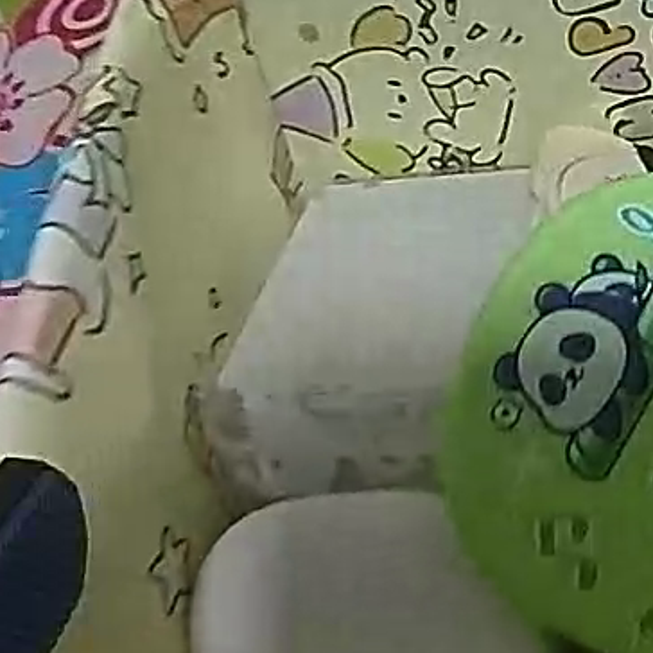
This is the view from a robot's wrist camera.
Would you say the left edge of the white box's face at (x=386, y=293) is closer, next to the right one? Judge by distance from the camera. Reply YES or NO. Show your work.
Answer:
Normal (right, down, forward): x=-0.21, y=-0.85, z=-0.49
Result: NO
